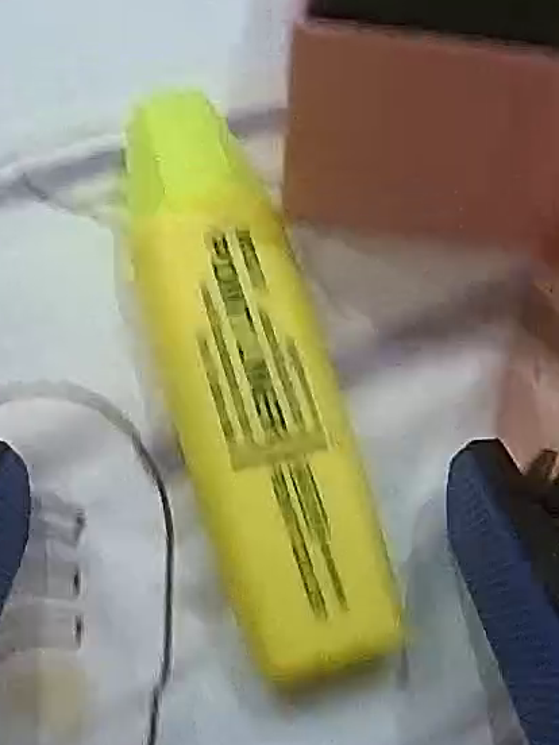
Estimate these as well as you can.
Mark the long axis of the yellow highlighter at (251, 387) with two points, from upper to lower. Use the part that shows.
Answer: (167, 89) and (336, 683)
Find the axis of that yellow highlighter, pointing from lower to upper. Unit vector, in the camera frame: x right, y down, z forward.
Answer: (-0.27, -0.91, 0.31)
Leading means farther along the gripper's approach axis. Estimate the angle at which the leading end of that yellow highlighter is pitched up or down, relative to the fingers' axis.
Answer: 46 deg up
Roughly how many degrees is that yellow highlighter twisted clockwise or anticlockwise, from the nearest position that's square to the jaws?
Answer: 20 deg anticlockwise
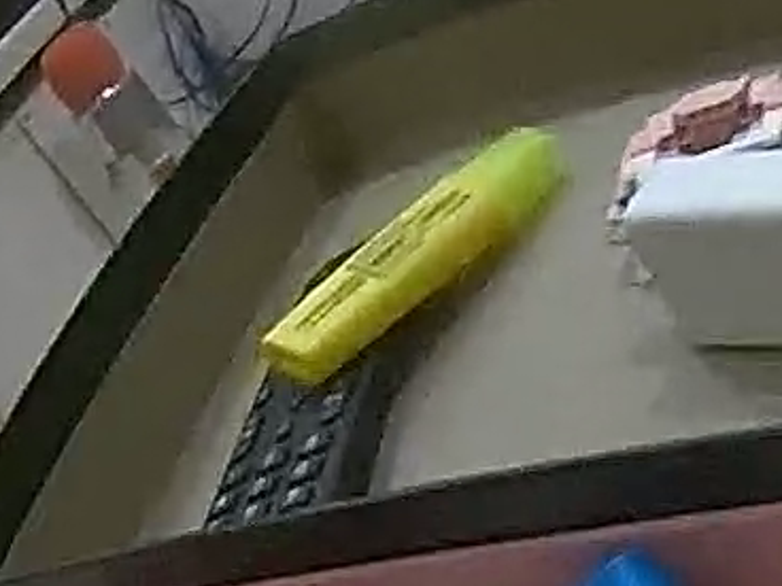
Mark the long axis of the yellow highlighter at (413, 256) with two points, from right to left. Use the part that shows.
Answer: (558, 146) and (274, 372)
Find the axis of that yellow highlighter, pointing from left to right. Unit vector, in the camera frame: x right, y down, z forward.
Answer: (0.69, -0.55, 0.47)
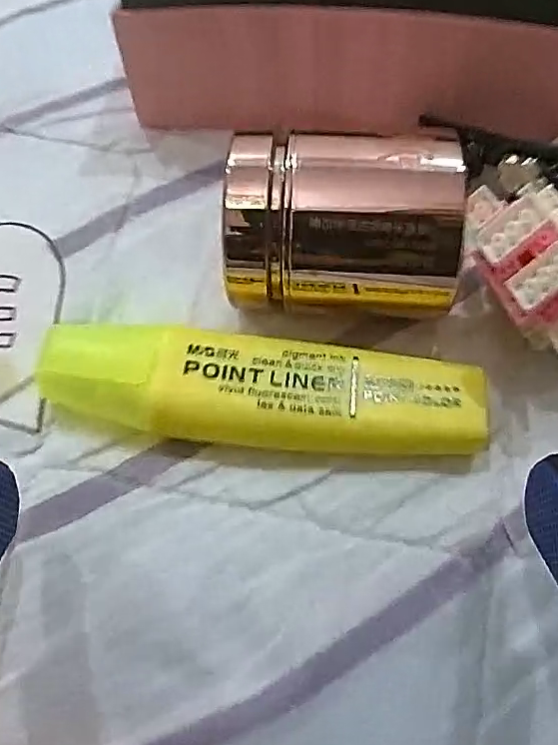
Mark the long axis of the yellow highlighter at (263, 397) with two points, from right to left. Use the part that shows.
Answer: (491, 421) and (36, 362)
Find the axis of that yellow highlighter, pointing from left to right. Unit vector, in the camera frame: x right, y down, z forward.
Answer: (0.99, 0.13, -0.03)
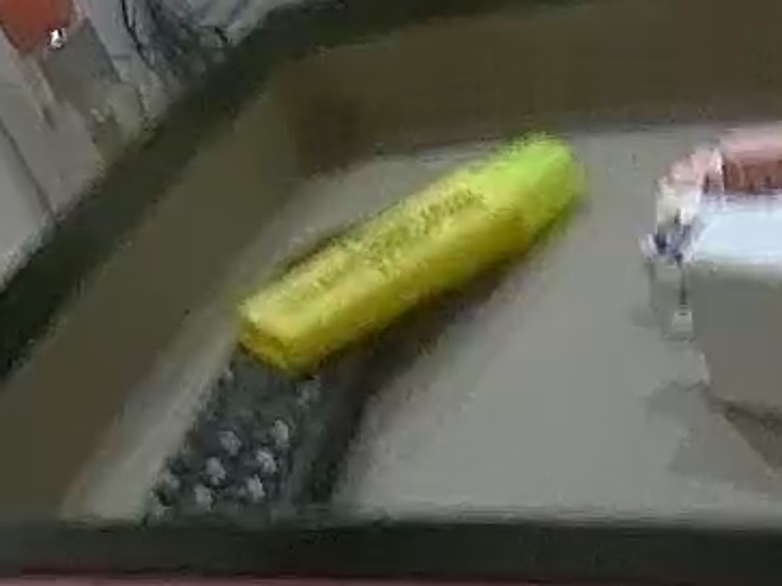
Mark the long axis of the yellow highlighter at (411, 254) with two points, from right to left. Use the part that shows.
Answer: (579, 162) and (247, 352)
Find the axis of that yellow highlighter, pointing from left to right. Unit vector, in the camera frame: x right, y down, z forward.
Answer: (0.74, -0.44, 0.51)
